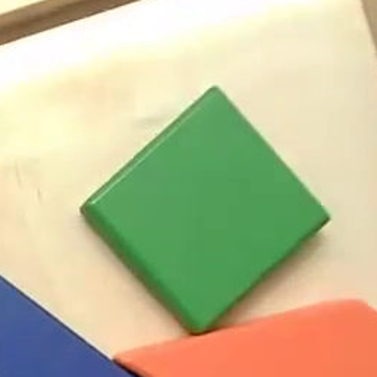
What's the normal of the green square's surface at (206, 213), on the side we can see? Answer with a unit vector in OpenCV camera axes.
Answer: [0.25, -0.18, -0.95]
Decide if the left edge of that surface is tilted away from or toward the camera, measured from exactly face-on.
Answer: Toward
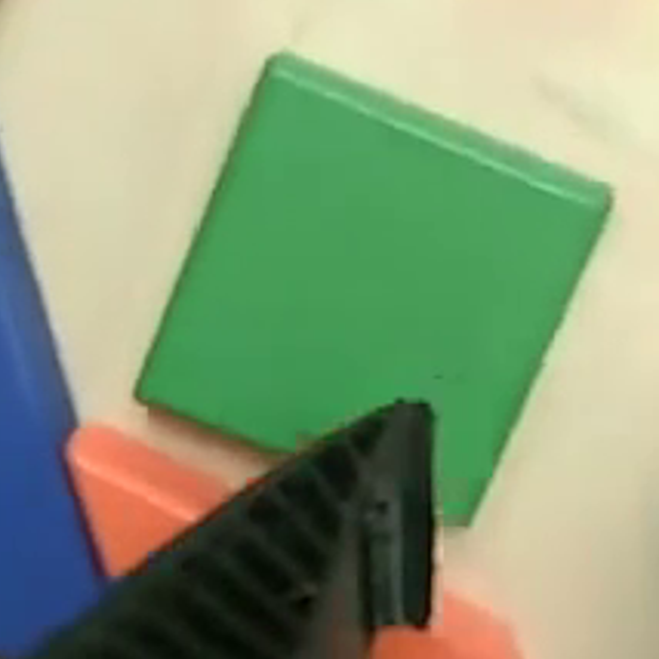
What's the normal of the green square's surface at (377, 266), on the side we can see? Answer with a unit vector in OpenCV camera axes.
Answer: [-0.16, 0.27, -0.95]
